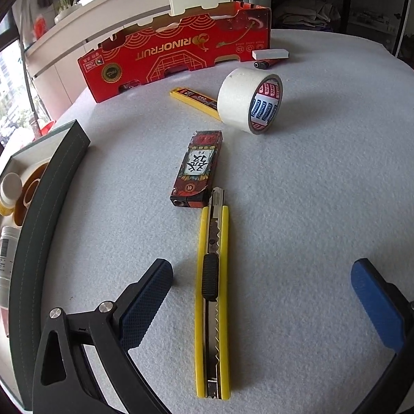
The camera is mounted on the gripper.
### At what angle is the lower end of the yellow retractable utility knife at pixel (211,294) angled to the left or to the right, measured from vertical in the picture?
left by 1 degree

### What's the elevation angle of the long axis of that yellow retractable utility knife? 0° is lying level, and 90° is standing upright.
0 degrees

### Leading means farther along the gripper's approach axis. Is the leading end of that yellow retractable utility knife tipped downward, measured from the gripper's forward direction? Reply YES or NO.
NO

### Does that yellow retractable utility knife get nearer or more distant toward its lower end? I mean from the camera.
nearer

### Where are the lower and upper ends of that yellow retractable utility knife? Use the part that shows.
(214,399) and (217,187)

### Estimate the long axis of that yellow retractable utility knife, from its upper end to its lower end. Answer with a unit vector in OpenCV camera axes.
x=-0.09, y=0.86, z=-0.50

